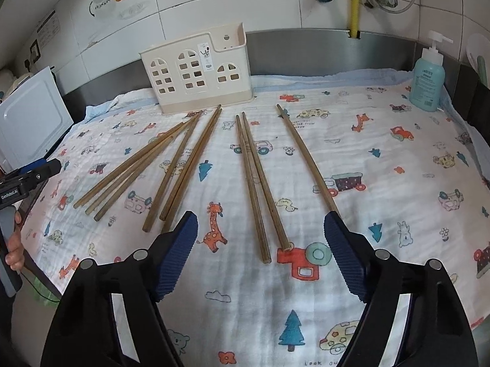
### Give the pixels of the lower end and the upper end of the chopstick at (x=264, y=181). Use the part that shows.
(x=286, y=250) and (x=241, y=112)

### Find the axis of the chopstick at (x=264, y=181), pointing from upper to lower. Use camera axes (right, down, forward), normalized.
x=0.17, y=0.72, z=-0.67

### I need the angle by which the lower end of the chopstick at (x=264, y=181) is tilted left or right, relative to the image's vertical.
18° right

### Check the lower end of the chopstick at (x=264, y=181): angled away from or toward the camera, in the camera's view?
toward

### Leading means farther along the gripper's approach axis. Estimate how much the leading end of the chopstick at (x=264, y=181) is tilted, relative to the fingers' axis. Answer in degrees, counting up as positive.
26

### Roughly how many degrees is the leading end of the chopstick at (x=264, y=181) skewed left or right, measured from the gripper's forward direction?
14° left

